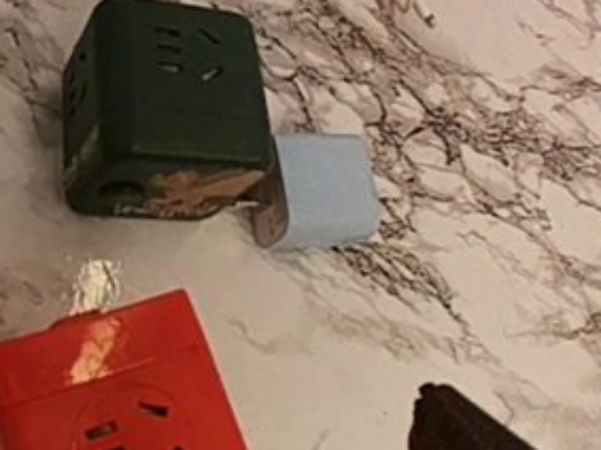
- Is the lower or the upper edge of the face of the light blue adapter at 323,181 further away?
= Upper
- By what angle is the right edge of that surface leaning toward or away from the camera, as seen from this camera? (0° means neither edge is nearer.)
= 34 degrees away
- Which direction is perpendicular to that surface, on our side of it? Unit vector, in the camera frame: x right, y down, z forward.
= x=0.50, y=-0.30, z=-0.81
